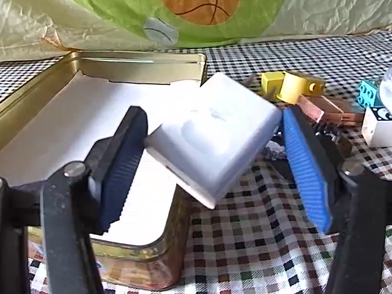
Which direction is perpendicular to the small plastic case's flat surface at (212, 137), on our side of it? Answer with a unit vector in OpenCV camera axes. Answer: x=0.00, y=-0.36, z=-0.93
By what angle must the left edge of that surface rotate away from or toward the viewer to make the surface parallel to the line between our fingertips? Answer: turn it 2° away from the viewer
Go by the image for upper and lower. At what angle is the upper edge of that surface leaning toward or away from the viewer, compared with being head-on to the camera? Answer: 23° away
